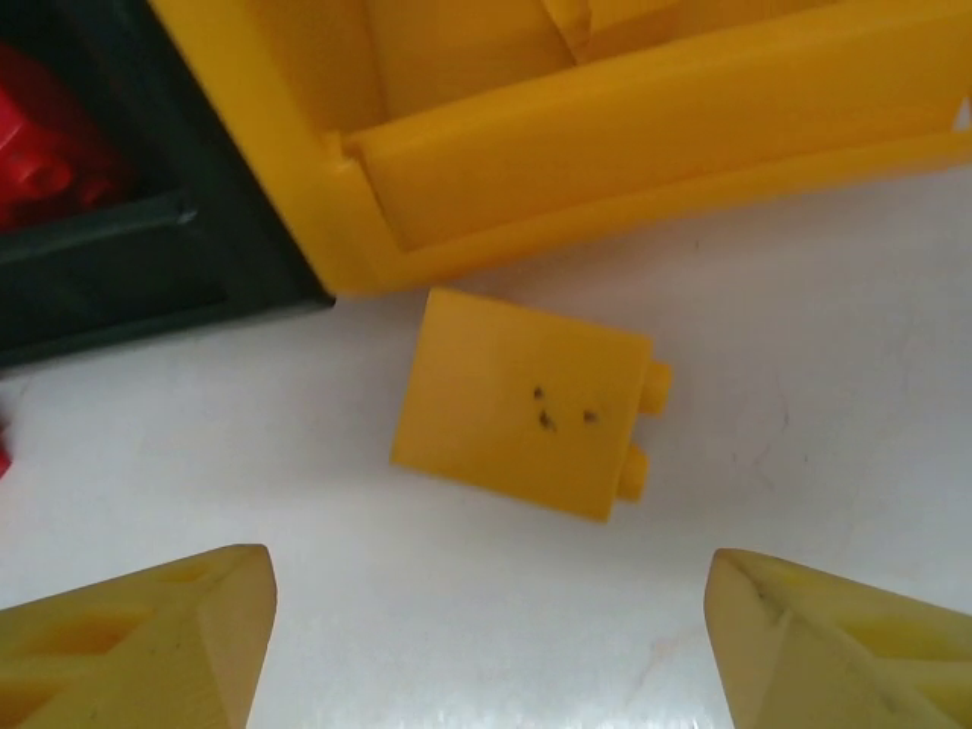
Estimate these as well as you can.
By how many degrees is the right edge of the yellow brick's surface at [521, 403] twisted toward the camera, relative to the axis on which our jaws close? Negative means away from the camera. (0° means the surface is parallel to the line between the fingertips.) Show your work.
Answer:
Normal (right, down, forward): (-0.15, -0.01, -0.99)
Line between the fingertips: (1.00, 0.01, 0.00)
Result: 9
